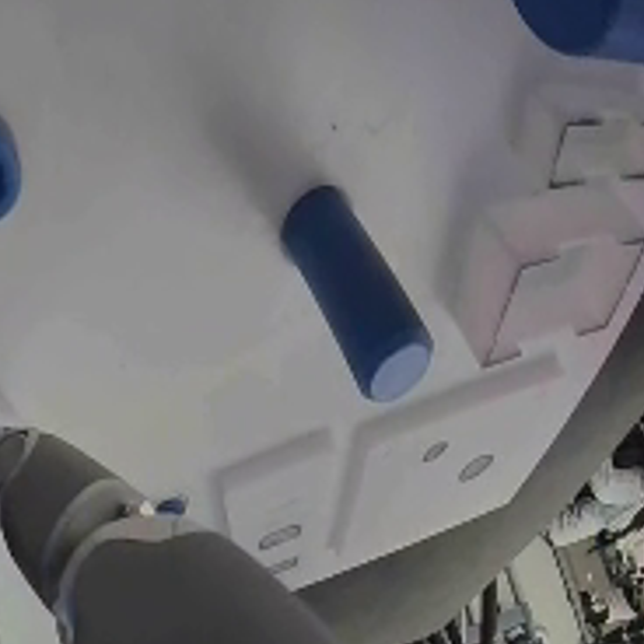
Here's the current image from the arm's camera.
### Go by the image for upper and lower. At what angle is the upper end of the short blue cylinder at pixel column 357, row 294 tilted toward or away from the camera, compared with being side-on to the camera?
away by 34°

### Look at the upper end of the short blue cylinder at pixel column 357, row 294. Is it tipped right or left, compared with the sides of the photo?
left

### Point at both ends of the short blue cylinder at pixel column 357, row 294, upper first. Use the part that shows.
column 299, row 200 and column 409, row 392

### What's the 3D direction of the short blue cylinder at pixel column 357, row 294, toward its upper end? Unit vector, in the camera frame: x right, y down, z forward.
[-0.45, -0.71, 0.54]

